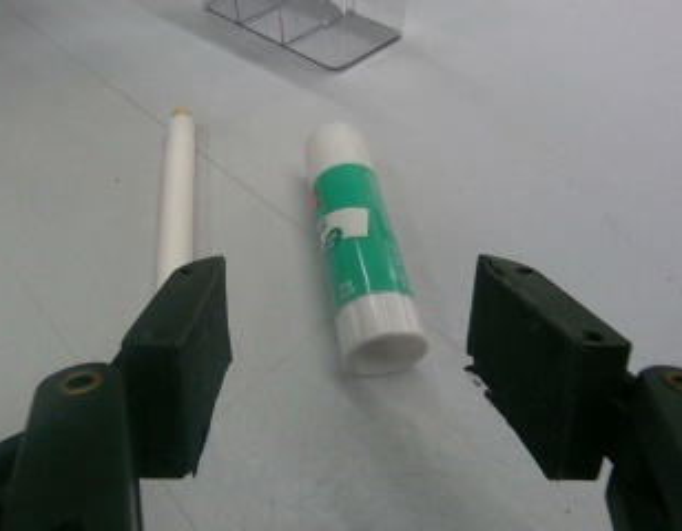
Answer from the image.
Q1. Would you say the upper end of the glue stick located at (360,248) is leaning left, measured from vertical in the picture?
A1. Yes.

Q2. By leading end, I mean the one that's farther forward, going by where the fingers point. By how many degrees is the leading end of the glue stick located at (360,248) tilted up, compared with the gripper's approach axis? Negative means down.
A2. 35

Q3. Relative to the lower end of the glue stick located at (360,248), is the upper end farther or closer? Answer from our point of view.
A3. Farther.

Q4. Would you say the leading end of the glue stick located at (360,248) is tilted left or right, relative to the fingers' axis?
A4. Left.

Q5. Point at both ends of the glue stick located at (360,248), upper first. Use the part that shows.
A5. (328,125) and (392,371)

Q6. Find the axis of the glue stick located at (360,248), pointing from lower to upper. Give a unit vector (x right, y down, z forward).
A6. [-0.17, -0.79, 0.59]

